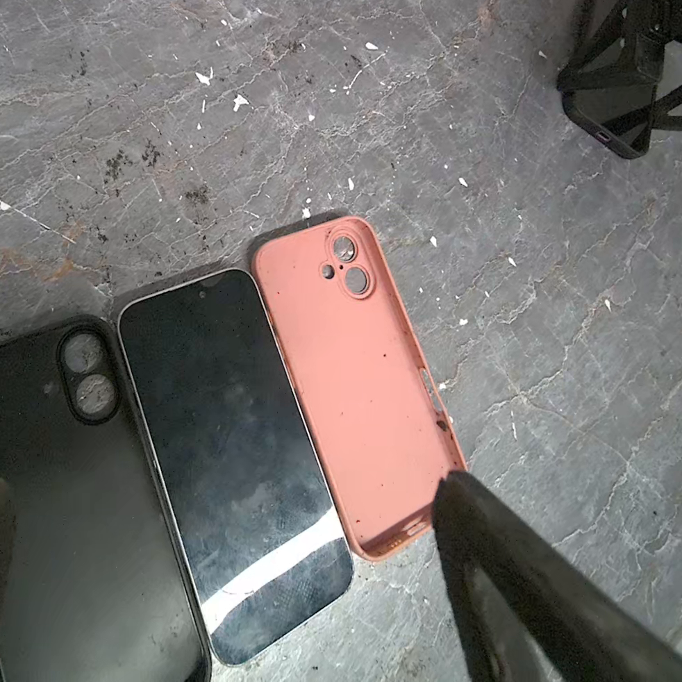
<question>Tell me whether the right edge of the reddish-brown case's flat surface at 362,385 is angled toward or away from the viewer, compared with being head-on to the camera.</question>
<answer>Away from the viewer</answer>
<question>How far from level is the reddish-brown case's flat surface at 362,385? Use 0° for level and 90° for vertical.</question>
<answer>1°</answer>
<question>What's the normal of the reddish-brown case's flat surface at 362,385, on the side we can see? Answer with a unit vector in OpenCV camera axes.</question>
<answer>(0.49, -0.12, -0.86)</answer>
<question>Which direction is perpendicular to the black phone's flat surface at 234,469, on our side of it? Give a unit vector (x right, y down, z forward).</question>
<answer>(0.50, -0.12, -0.86)</answer>
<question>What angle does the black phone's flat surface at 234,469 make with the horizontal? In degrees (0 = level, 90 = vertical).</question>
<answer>1°</answer>
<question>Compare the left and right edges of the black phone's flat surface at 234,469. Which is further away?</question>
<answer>The right edge</answer>
